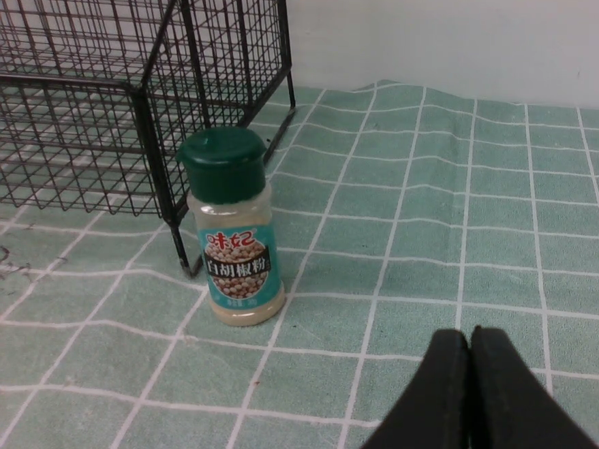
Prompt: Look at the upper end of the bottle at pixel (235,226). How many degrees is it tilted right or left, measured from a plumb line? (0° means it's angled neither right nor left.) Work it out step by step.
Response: Ends: upper (218,127); lower (250,325)
Axis, lower to upper (right, down, forward): (-0.08, -0.84, -0.54)
Up: (-0.09, -0.81, -0.58)
Result: Right by 1 degree.

